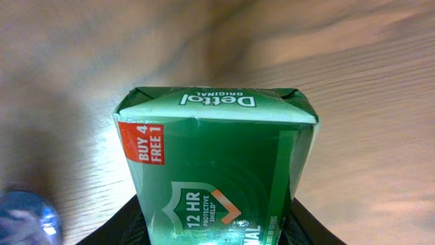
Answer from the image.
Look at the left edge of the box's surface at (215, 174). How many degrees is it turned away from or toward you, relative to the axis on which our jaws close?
Toward me by 1°.
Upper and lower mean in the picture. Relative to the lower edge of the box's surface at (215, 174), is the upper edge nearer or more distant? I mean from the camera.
Nearer.
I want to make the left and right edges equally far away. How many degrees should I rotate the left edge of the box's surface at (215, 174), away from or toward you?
0°.
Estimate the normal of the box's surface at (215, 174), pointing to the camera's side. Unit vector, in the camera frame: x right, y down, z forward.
[0.02, 0.39, -0.92]
